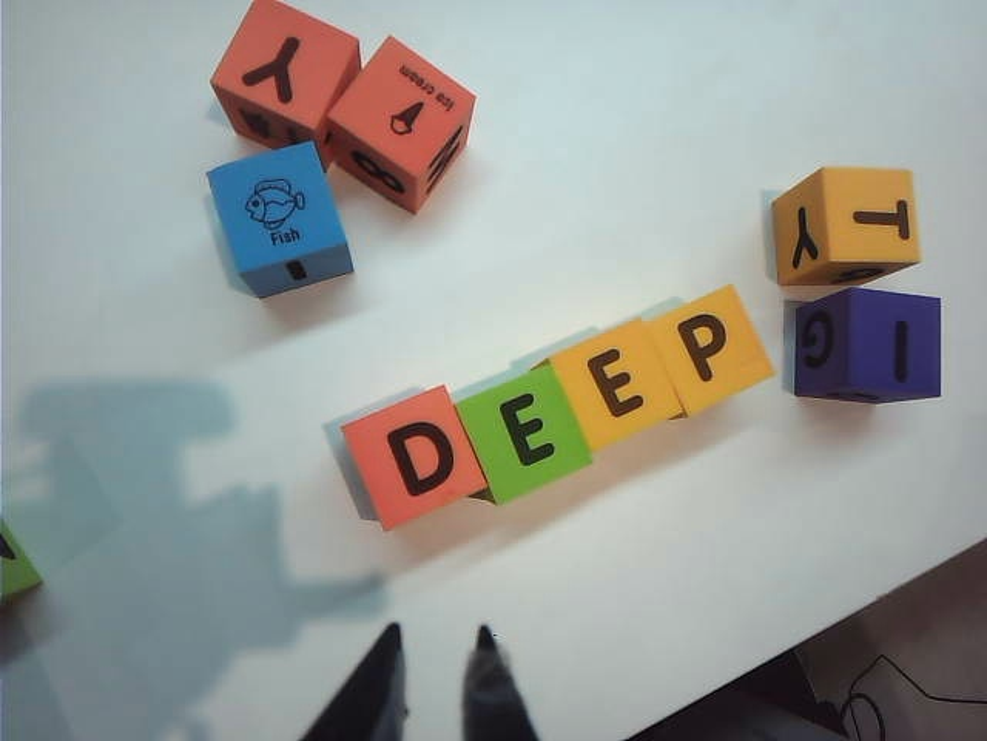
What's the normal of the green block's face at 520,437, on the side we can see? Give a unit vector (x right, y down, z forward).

(0.14, -0.12, -0.98)

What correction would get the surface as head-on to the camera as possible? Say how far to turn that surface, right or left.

turn it left by 10 degrees

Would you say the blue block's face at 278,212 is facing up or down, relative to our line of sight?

up

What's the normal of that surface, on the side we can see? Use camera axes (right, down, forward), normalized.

(0.13, -0.10, -0.99)

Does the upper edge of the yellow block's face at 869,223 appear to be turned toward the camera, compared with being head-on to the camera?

no

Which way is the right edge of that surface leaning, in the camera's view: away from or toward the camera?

away from the camera

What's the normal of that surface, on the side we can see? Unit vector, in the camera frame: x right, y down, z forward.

(0.13, -0.12, -0.98)

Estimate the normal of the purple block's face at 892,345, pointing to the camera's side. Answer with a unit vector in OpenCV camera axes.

(0.12, -0.12, -0.99)

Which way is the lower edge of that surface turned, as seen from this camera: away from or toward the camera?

toward the camera

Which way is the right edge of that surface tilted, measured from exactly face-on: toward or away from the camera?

away from the camera

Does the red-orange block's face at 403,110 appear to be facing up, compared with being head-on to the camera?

yes

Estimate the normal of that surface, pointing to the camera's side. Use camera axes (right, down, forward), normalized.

(0.14, -0.12, -0.98)

